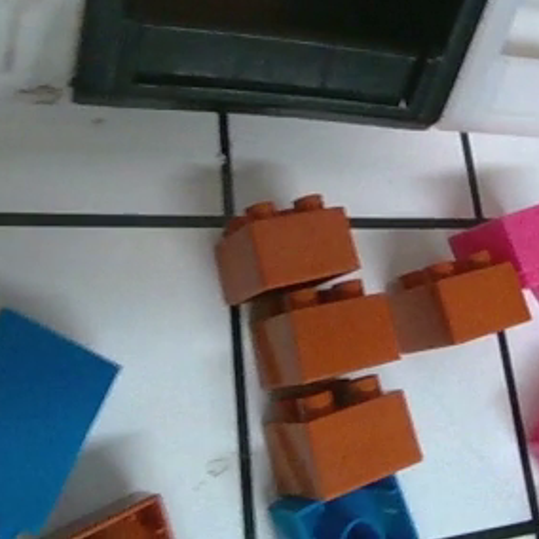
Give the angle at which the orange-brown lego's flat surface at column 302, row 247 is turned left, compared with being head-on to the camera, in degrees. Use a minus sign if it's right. -23
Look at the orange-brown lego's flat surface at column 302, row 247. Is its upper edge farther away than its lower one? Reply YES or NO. YES
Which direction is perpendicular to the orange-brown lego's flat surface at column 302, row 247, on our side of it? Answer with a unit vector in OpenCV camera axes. (0.34, -0.17, -0.92)
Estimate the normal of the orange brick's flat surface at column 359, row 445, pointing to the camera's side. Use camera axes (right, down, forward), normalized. (0.36, -0.18, -0.92)
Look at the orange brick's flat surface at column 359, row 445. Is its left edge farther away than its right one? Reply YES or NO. NO
